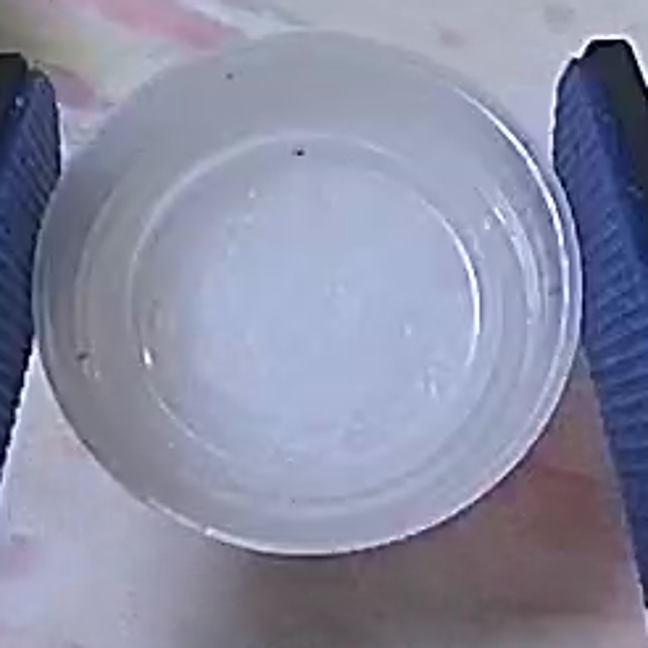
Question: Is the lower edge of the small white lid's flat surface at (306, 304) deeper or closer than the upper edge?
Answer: closer

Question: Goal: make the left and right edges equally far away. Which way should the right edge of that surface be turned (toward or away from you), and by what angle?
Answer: turn it away from me by 3 degrees

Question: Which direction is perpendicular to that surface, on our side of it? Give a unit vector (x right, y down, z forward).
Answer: (-0.04, -0.18, -0.98)

